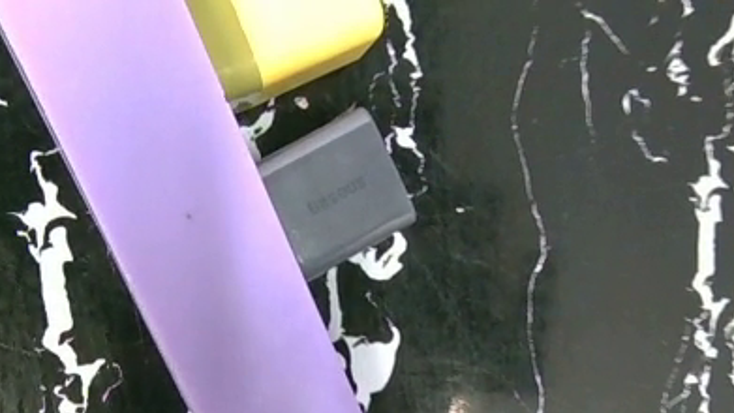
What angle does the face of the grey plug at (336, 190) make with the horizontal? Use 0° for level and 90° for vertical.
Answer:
2°
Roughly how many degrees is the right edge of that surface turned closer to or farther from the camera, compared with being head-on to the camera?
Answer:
Farther by 17°
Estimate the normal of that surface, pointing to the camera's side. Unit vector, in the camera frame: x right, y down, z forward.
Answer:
(0.32, -0.09, -0.94)
